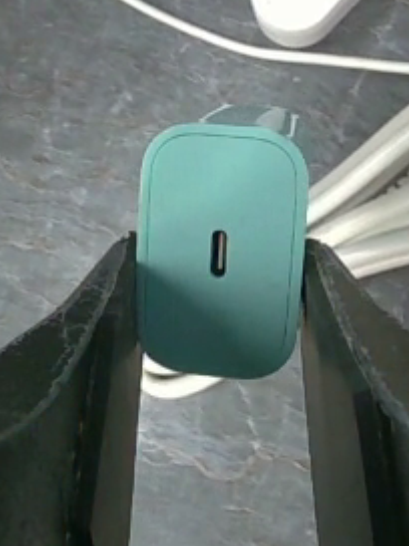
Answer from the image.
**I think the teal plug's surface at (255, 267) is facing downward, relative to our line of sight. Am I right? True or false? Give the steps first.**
Normal (right, down, forward): x=-0.15, y=0.24, z=-0.96
Result: True

